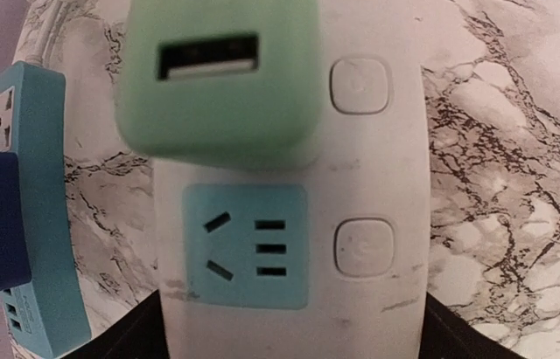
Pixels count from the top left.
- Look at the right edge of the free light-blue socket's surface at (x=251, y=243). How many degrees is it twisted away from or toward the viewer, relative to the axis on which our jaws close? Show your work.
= Normal (right, down, forward): x=-0.10, y=0.03, z=-0.99
Line between the fingertips: x=1.00, y=-0.02, z=-0.03
Result: toward by 4 deg
